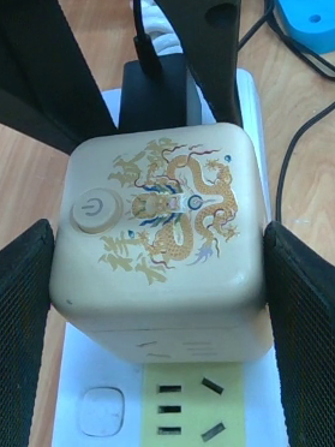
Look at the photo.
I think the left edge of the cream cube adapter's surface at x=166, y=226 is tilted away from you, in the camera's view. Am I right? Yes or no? yes
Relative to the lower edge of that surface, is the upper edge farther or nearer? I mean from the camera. farther
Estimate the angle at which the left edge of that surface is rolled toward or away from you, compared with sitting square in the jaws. away by 13°
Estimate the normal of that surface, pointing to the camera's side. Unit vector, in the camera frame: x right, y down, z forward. [-0.22, -0.45, -0.86]
